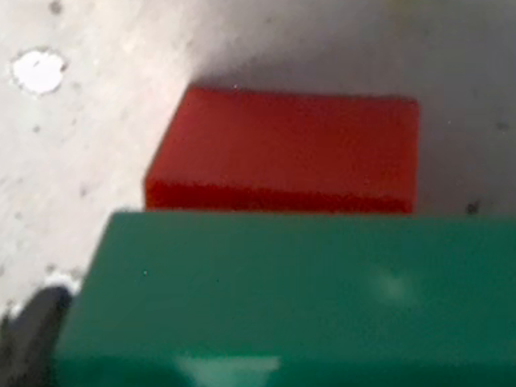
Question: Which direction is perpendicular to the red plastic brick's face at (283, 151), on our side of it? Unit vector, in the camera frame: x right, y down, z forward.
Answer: x=-0.01, y=-0.82, z=-0.57

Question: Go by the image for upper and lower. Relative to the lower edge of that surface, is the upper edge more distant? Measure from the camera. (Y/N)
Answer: Y

